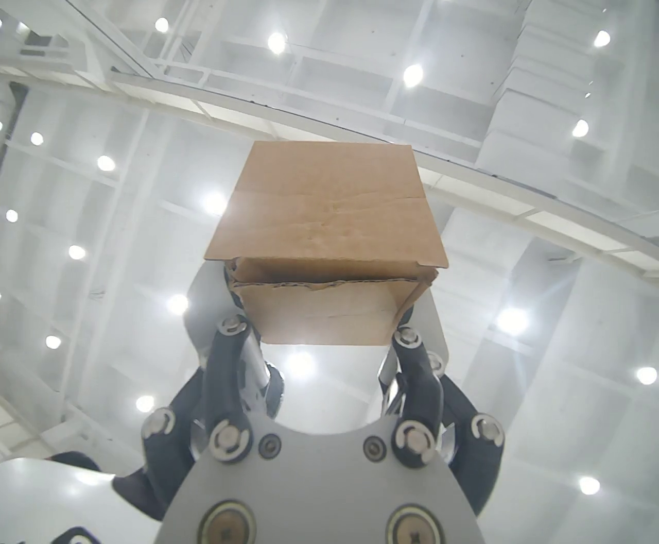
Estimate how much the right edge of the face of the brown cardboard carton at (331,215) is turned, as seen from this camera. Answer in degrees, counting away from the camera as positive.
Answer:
-1
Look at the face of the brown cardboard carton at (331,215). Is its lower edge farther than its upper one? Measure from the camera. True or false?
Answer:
False.
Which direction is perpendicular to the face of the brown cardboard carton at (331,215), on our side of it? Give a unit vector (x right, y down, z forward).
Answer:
(-0.02, -0.48, -0.88)
